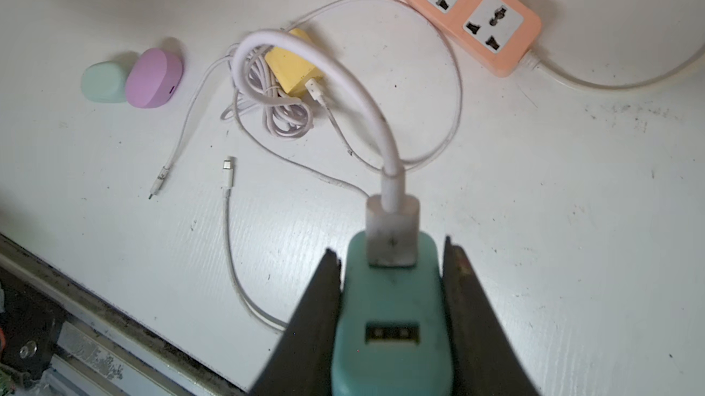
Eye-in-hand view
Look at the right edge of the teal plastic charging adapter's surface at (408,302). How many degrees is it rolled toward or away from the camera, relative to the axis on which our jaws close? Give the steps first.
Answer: Normal (right, down, forward): x=-0.03, y=-0.77, z=-0.63
Line between the fingertips: x=1.00, y=0.02, z=-0.09
Result: Away from the camera by 1 degree.
